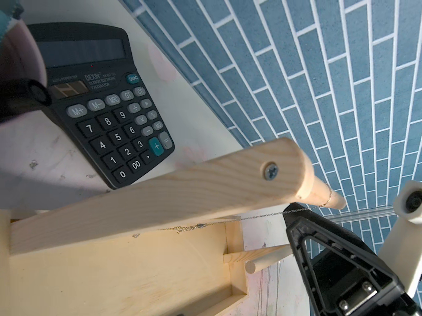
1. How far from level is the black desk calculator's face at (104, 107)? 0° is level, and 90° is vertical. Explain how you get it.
Normal (right, down, forward): x=0.84, y=-0.13, z=-0.53
Up: x=0.78, y=-0.25, z=-0.58
Result: 8 deg
